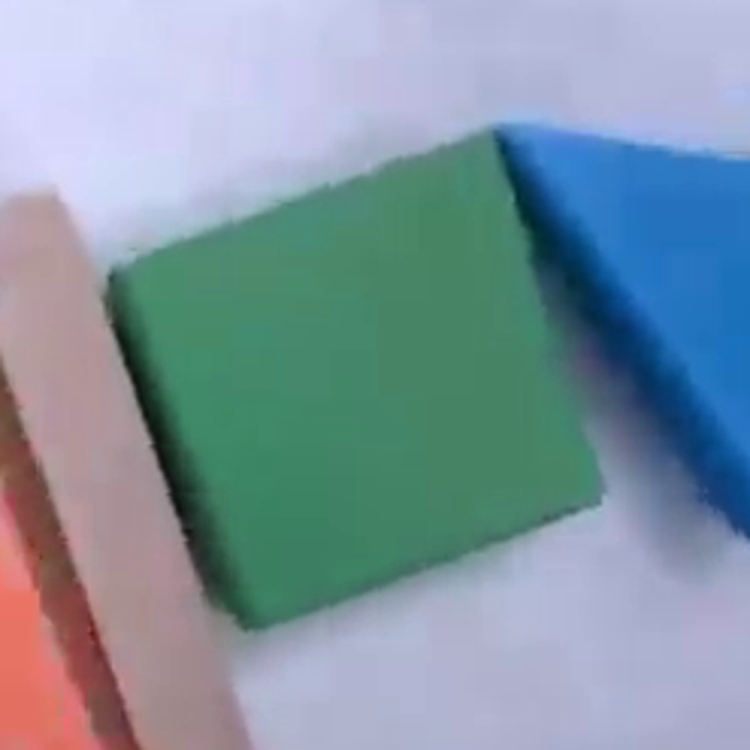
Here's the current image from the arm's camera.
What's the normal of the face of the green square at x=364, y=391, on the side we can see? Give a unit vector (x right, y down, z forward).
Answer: (0.28, 0.05, -0.96)
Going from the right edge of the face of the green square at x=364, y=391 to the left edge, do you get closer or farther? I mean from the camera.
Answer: Closer
